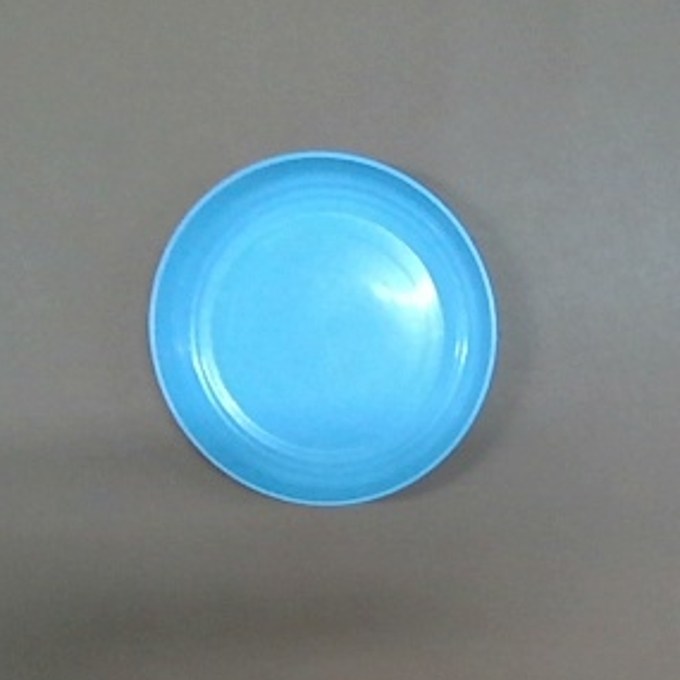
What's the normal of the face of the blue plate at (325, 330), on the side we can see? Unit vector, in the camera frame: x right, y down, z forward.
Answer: [-0.14, 0.00, -0.99]
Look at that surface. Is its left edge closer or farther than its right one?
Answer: Farther.
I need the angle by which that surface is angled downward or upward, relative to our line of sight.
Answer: 1° up.
